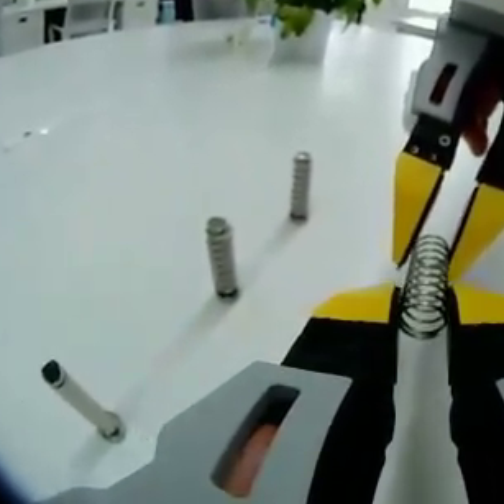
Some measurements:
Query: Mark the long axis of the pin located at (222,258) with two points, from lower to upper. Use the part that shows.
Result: (228,299) and (218,217)
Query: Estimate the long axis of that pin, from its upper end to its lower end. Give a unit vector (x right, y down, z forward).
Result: [0.01, 0.73, 0.68]
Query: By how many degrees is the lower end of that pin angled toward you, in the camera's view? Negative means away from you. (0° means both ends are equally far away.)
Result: -45
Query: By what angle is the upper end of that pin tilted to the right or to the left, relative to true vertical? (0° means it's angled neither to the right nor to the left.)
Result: 3° right.
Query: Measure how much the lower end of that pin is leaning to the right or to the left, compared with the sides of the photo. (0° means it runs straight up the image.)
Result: 7° right.
